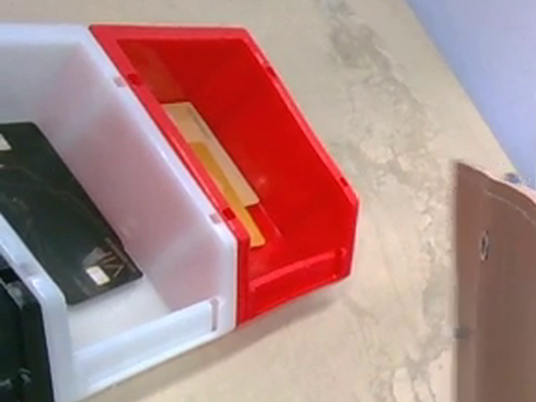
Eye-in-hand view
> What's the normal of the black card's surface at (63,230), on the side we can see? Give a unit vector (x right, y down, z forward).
x=0.54, y=-0.53, z=-0.65
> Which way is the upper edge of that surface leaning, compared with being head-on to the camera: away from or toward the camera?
Away from the camera
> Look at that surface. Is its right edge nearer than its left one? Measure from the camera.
No
